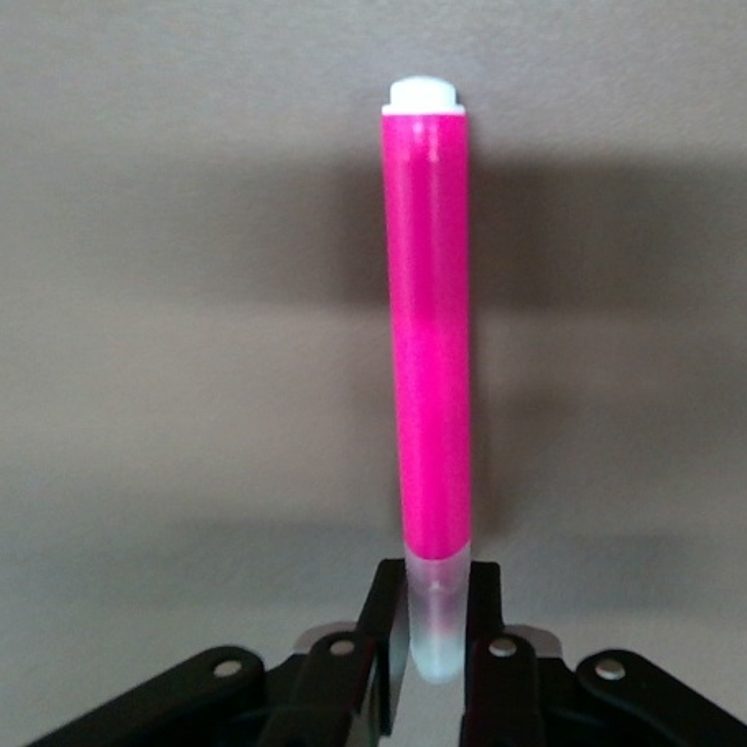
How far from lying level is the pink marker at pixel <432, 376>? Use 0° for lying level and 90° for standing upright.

4 deg

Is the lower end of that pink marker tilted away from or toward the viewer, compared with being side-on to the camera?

away

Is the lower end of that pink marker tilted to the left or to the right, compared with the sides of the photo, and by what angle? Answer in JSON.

{"direction": "right", "degrees": 1}

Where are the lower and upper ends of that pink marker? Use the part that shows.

<440, 680> and <425, 78>

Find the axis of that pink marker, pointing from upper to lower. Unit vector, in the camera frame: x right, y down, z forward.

x=0.05, y=0.94, z=0.34

